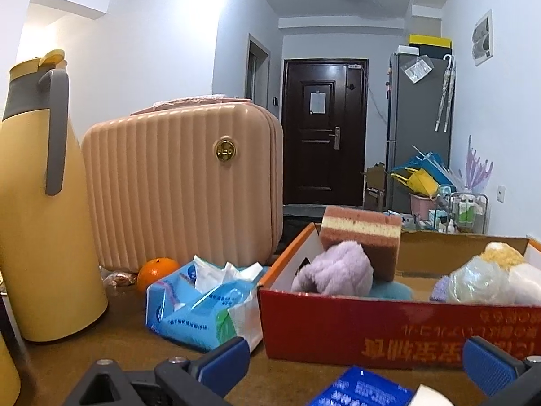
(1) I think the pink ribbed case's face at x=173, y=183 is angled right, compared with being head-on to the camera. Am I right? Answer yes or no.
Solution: no
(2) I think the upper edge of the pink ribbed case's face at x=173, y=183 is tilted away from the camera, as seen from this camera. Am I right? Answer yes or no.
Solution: no
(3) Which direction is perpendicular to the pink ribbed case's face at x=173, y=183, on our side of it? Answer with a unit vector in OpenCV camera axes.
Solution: x=-0.21, y=0.18, z=-0.96
